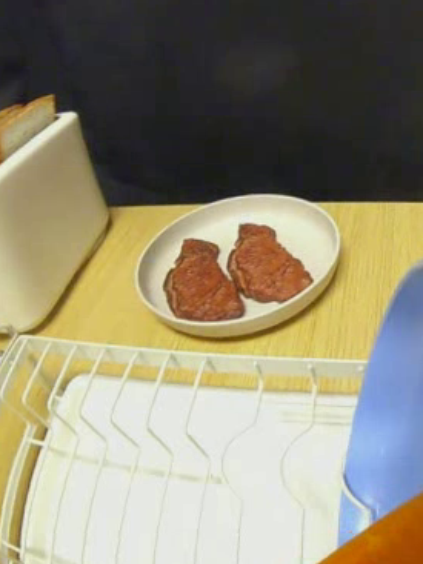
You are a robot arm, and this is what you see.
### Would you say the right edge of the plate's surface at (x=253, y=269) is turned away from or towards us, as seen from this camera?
towards us

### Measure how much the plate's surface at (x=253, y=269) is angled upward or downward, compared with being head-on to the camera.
51 degrees upward

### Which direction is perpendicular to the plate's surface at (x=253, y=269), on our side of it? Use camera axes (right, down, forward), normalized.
[-0.22, -0.74, -0.63]

